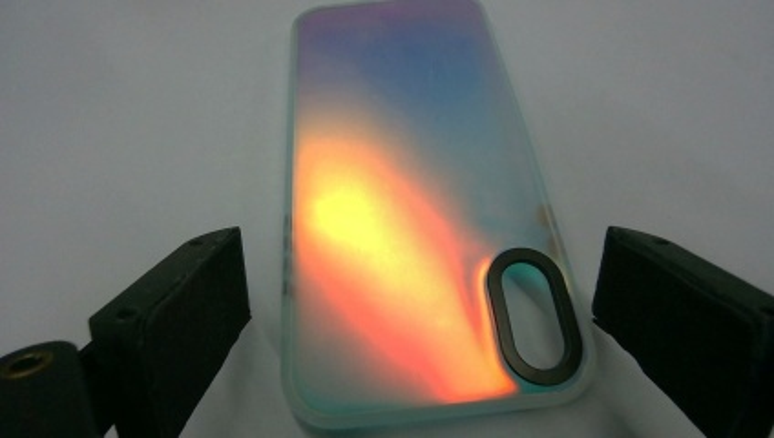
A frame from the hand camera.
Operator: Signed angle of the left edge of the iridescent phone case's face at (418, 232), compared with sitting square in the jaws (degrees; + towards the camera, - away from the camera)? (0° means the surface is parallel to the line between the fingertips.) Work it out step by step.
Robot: Normal (right, down, forward): x=-0.03, y=-0.45, z=-0.89
Line between the fingertips: x=1.00, y=0.01, z=0.01
Result: -2
